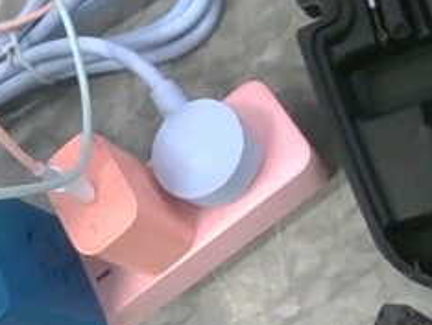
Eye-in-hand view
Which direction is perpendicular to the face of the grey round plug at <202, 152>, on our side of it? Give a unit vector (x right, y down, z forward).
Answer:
x=-0.39, y=-0.25, z=-0.88
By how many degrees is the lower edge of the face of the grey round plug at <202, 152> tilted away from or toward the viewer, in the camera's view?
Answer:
toward by 16 degrees
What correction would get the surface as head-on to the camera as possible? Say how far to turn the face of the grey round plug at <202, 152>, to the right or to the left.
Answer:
turn it right by 25 degrees
